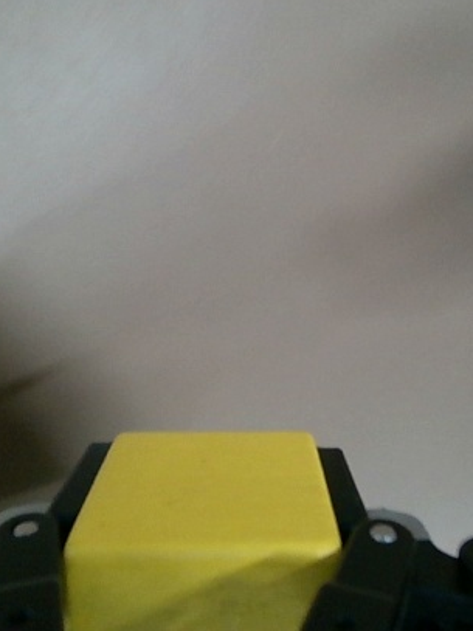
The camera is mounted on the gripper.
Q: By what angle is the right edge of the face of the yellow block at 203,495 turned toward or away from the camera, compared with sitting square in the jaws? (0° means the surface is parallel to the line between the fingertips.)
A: 2° away
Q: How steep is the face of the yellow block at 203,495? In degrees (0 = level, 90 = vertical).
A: 79°
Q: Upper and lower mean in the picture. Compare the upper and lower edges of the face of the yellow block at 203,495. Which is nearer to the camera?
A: lower
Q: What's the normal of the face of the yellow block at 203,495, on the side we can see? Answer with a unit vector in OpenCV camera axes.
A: x=0.02, y=-0.96, z=-0.29
